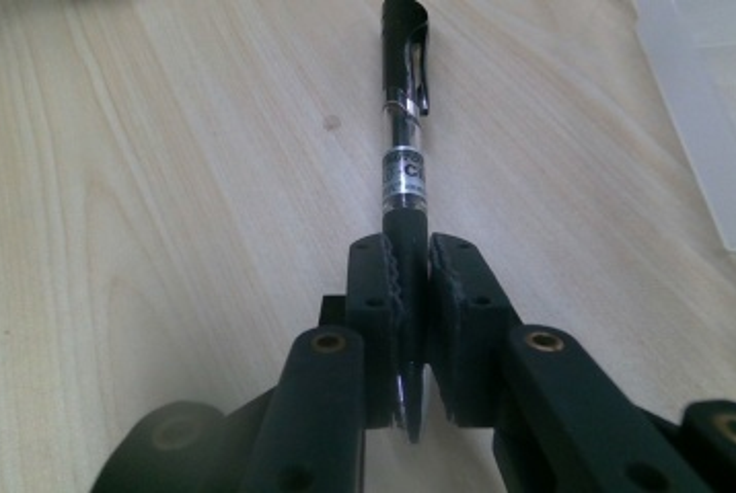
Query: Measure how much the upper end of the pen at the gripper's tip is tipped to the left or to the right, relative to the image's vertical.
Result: 2 deg to the left
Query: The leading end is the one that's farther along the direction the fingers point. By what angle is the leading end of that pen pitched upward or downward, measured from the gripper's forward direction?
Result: 48 deg upward
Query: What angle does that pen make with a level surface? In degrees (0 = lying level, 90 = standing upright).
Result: 1 deg
